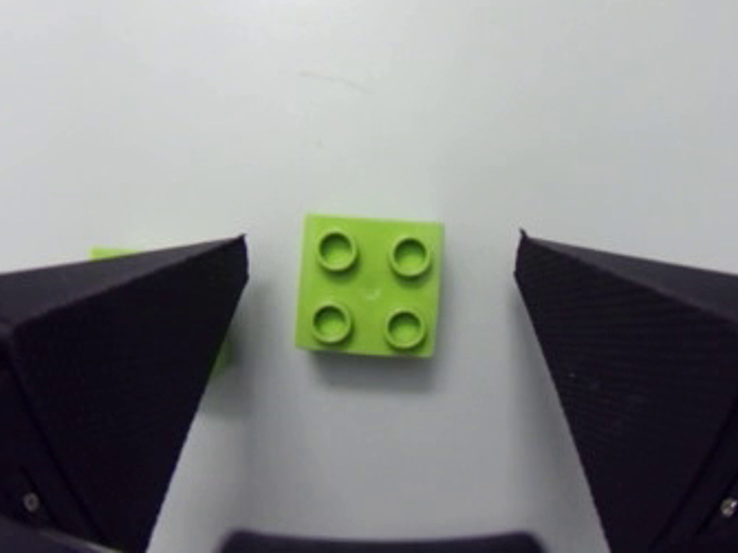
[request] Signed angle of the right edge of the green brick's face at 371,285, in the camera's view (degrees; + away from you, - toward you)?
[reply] 0
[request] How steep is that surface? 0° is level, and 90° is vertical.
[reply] 1°
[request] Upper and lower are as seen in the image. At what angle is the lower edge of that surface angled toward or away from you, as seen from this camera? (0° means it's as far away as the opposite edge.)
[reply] away by 4°
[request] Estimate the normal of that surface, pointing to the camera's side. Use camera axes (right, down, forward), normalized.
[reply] [0.00, 0.06, -1.00]
